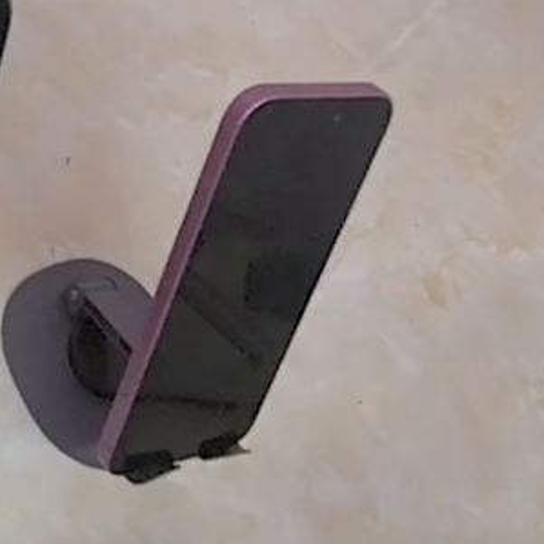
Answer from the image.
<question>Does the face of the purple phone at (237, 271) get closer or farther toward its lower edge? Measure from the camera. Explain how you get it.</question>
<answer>Normal (right, down, forward): (0.61, 0.60, -0.52)
Result: Farther</answer>
